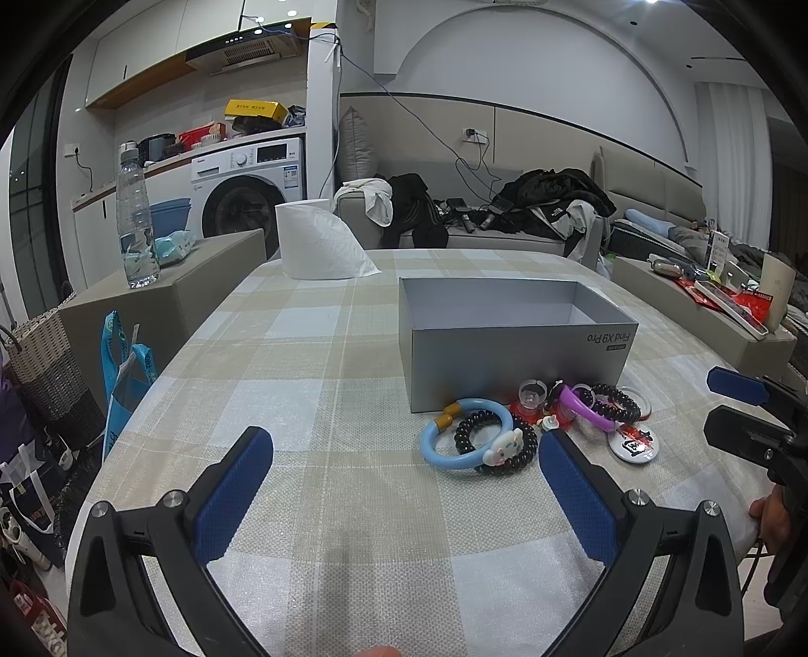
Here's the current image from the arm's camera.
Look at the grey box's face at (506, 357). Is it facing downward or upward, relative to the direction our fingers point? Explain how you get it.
Normal (right, down, forward): x=0.10, y=0.45, z=-0.89
Fingers: x=-0.01, y=-0.21, z=0.98
Result: Downward
